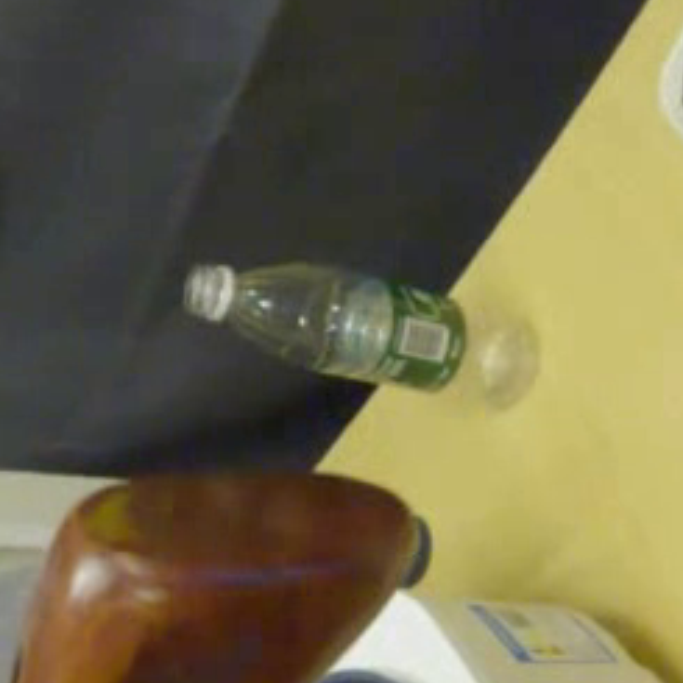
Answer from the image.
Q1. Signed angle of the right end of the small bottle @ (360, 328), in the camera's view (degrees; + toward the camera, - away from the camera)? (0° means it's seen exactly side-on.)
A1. -22

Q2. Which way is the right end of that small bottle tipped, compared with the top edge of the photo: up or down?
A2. Down.

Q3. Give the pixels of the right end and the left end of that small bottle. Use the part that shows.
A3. (536, 370) and (183, 290)

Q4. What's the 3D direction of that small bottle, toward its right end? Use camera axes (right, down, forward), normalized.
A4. [0.91, 0.22, 0.34]

